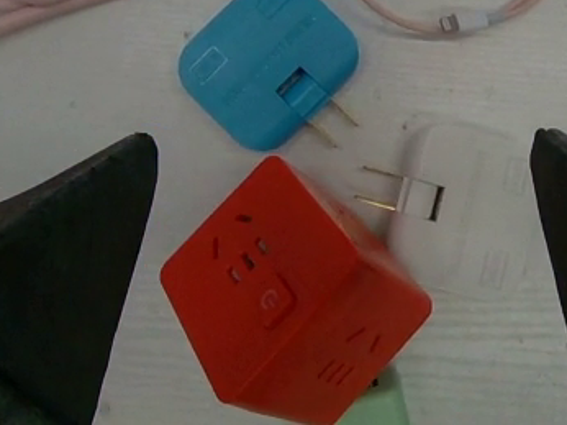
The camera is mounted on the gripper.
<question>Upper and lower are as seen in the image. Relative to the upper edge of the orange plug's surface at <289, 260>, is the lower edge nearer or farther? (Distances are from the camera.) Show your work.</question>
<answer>Normal (right, down, forward): [-0.52, -0.38, -0.76]
Result: Nearer.</answer>
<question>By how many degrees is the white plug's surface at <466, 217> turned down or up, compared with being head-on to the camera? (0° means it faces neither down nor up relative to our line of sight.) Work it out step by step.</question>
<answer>Normal (right, down, forward): [-0.11, 0.10, -0.99]
Result: Down by 6°.</answer>
